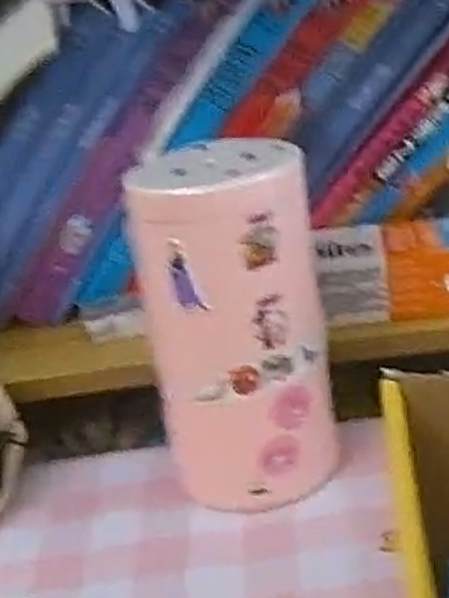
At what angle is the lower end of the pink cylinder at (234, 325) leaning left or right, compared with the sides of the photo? Right by 7 degrees
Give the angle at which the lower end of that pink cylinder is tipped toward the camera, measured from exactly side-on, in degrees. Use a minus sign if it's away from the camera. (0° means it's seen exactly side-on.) -24
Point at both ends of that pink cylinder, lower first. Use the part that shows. (262, 510) and (214, 141)
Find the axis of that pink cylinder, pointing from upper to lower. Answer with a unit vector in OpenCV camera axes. [0.13, 0.92, 0.37]
